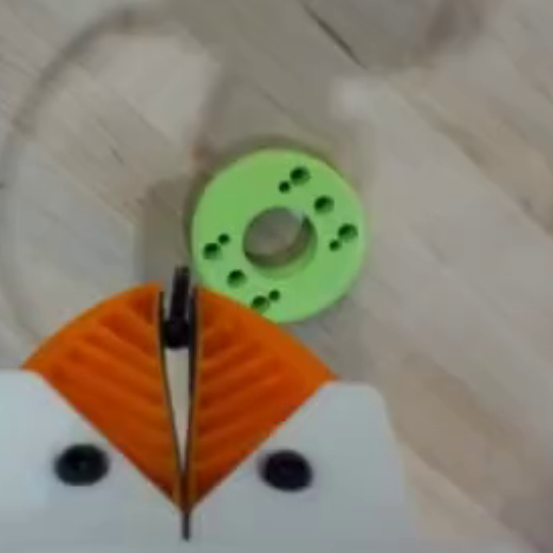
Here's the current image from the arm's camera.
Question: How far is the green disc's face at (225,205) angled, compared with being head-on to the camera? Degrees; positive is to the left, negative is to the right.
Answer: -4

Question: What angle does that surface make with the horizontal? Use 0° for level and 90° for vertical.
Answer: 0°

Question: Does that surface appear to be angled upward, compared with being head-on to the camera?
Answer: no

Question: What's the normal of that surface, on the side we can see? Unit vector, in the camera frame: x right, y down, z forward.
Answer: x=0.14, y=0.31, z=-0.94

